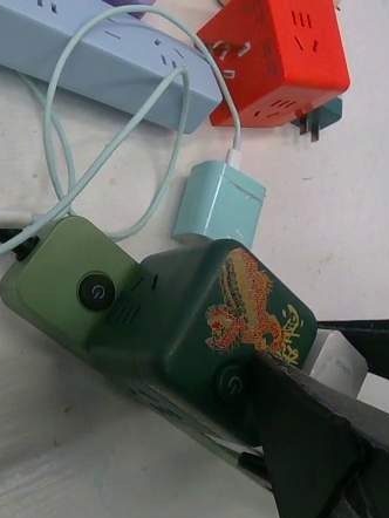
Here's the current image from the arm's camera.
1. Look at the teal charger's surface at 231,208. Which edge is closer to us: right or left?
Left.
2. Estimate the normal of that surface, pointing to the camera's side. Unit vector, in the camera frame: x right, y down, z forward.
(0.58, -0.04, -0.81)
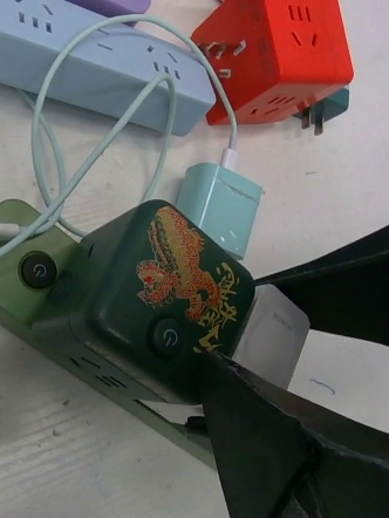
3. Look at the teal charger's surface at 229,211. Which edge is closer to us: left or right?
Left.
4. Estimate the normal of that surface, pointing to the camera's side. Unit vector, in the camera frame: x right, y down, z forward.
(0.57, -0.02, -0.82)
